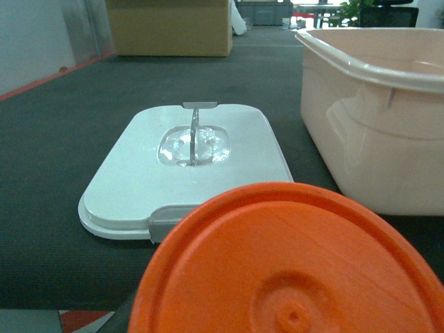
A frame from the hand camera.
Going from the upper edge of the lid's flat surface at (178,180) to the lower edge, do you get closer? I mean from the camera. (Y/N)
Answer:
Y
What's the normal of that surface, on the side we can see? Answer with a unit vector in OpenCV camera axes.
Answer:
[-0.02, -0.85, -0.52]
